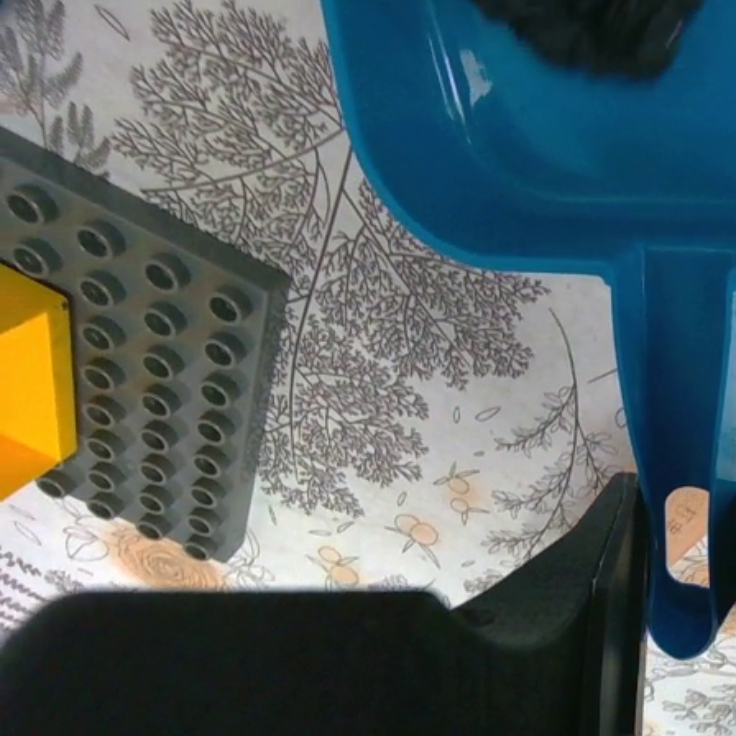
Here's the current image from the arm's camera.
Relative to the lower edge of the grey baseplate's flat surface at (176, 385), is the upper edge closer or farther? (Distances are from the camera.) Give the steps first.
Normal (right, down, forward): (-0.47, 0.56, -0.68)
Result: Closer
